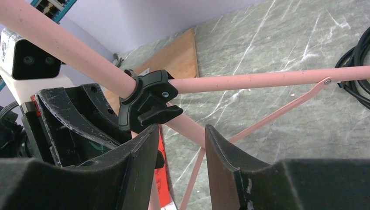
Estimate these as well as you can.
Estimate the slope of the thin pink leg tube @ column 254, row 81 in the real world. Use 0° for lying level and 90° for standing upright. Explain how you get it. Ends: right column 369, row 71; left column 170, row 88
Axis, left to right (right, down, forward): (0.99, -0.09, 0.09)
Up: (-0.60, -0.48, -0.64)
Result: 38°.
